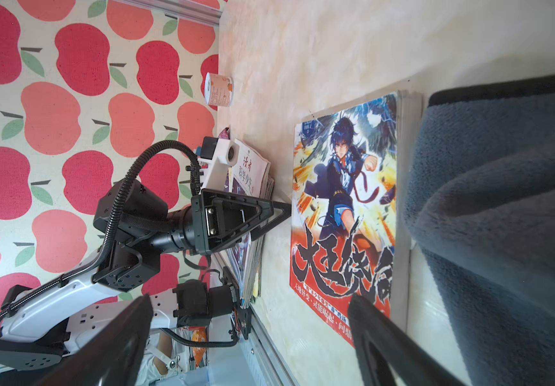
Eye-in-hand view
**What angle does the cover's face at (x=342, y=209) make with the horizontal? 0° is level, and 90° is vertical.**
3°.

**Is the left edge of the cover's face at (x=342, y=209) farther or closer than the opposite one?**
Farther.

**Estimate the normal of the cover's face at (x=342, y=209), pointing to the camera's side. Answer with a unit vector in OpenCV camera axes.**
x=-0.89, y=0.00, z=-0.46

